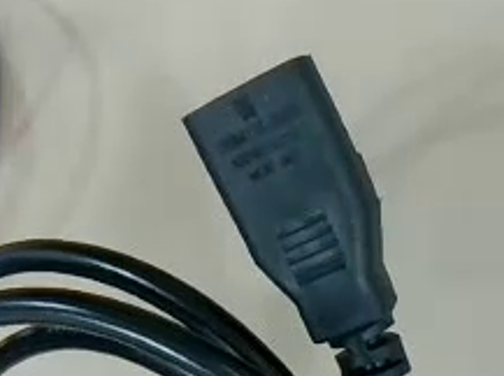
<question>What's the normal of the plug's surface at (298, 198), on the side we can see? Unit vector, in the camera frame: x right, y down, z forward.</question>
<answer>(-0.24, 0.08, -0.97)</answer>
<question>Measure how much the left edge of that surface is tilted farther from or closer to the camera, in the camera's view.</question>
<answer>Farther by 11°</answer>
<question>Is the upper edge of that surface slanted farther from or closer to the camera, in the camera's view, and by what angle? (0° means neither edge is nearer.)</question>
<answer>Closer by 6°</answer>
